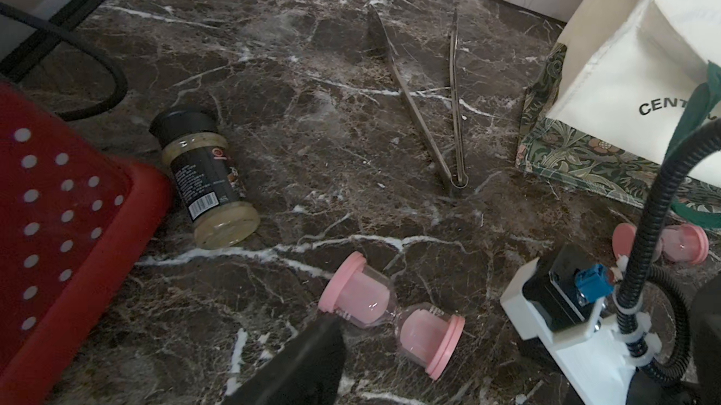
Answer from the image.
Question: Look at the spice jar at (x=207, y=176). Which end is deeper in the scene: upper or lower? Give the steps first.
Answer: Ends: upper (x=179, y=106); lower (x=234, y=244)
Axis, lower to upper (right, down, forward): [-0.45, -0.83, 0.33]
Result: upper

